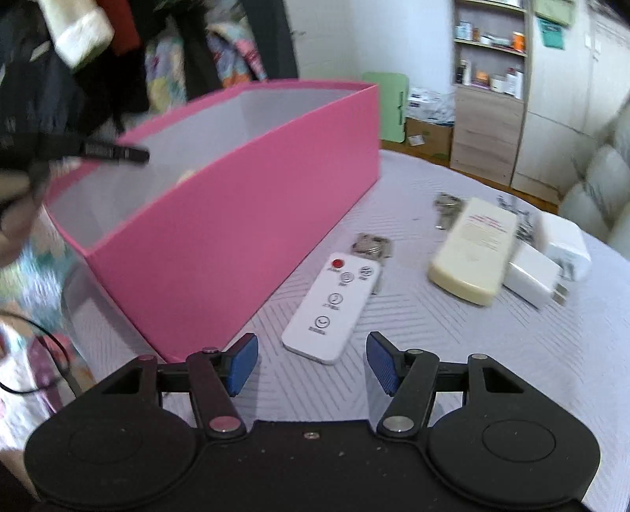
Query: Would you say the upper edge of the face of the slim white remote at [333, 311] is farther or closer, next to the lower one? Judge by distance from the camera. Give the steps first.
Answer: Normal (right, down, forward): x=-0.15, y=-0.71, z=-0.69
Result: Farther.
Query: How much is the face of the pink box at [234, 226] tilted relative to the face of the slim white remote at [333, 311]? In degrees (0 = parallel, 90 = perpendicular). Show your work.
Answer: Normal (right, down, forward): x=0.83, y=0.32, z=-0.46
Other normal: x=-0.15, y=-0.71, z=-0.69
Result: 88°.
